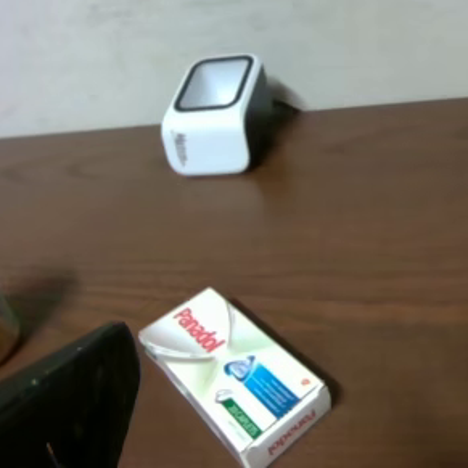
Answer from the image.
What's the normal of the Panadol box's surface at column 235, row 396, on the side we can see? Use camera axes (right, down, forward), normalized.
x=-0.27, y=-0.79, z=-0.55
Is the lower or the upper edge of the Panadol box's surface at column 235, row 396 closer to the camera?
the lower edge
